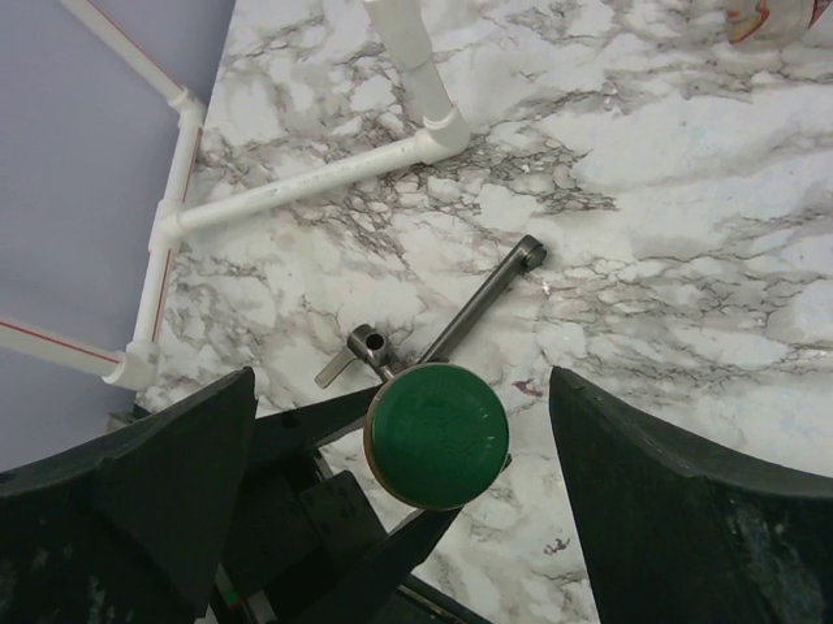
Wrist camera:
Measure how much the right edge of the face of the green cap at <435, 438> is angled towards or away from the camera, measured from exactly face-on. 3° away from the camera
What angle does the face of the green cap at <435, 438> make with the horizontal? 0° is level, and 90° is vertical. 30°
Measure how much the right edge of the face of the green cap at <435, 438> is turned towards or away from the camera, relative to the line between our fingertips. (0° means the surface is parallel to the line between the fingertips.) 2° away from the camera
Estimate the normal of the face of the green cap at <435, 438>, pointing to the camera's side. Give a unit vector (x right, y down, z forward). [0.02, -0.16, -0.99]
